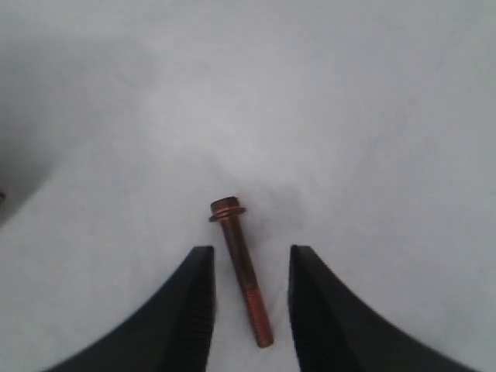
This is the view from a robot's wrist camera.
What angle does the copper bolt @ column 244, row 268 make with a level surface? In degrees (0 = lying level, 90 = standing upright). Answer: 6°.
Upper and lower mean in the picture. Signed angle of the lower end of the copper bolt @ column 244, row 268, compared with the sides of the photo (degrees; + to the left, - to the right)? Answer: -17
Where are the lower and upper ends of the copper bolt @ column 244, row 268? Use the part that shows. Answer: column 268, row 346 and column 222, row 198
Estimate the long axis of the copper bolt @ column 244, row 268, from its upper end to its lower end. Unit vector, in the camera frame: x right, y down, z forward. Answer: (0.30, 0.95, -0.04)
